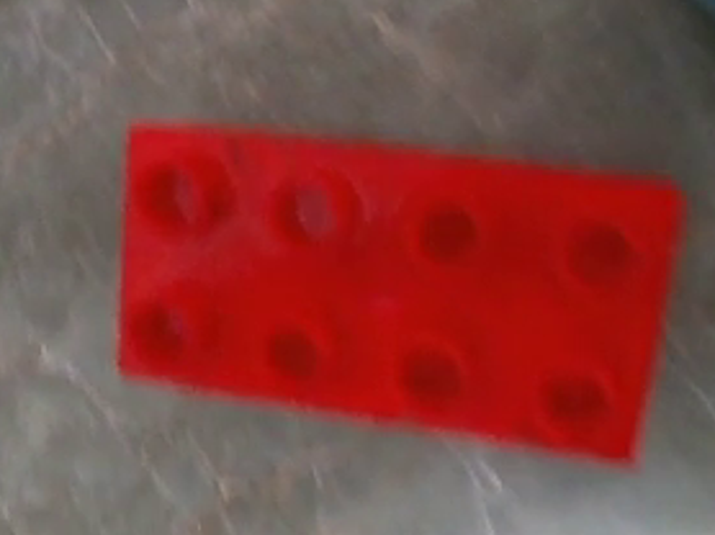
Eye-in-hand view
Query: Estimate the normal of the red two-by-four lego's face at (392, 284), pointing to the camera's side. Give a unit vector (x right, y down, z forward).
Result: [-0.24, 0.16, -0.96]
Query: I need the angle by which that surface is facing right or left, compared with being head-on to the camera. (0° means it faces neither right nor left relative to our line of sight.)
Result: left by 12 degrees
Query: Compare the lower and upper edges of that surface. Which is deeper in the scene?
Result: the lower edge
